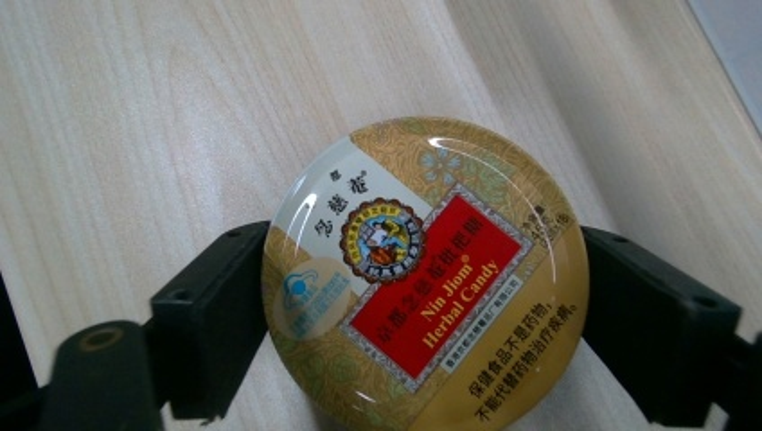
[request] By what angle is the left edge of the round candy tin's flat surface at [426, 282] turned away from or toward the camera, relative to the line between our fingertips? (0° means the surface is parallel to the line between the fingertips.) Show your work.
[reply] Normal (right, down, forward): x=-0.03, y=-0.09, z=-1.00
Line between the fingertips: x=1.00, y=0.01, z=0.01
Result: away from the camera by 2 degrees
